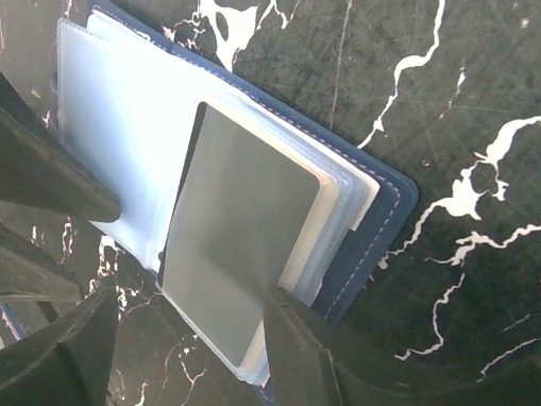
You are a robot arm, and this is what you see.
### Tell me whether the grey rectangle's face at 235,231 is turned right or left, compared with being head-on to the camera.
Left

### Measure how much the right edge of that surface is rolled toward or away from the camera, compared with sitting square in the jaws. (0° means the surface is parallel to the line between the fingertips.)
Toward by 49°

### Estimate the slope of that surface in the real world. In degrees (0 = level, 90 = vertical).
2°

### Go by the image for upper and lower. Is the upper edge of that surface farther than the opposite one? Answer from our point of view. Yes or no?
No

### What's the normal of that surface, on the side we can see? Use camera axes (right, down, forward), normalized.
x=-0.64, y=0.20, z=-0.74

